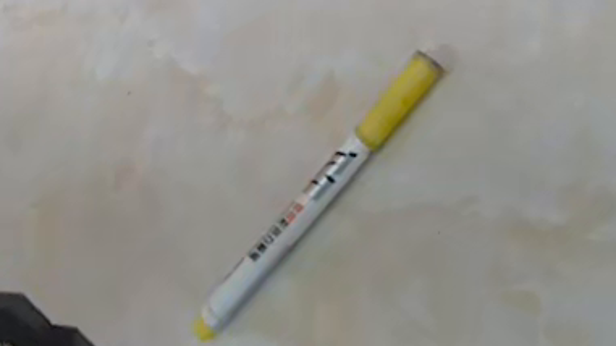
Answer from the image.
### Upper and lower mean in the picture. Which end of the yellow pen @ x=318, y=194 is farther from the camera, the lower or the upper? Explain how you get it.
Ends: upper x=434, y=59; lower x=196, y=335
Axis, lower to upper (right, down, forward): x=0.67, y=-0.69, z=-0.28
Result: Lower

